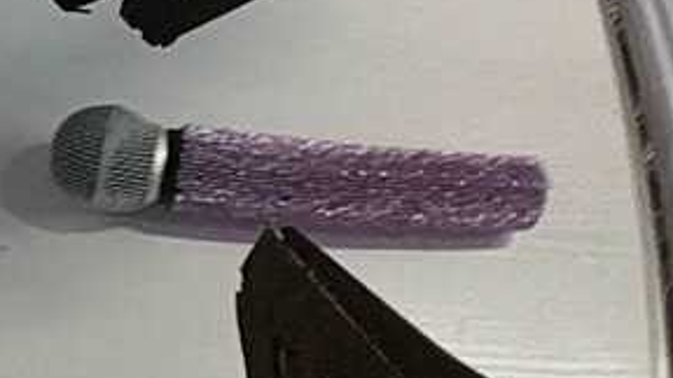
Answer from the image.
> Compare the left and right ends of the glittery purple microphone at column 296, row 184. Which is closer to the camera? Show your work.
Ends: left column 50, row 151; right column 545, row 200
Axis, right to left (right, down, forward): (-0.95, -0.11, -0.29)
Result: left
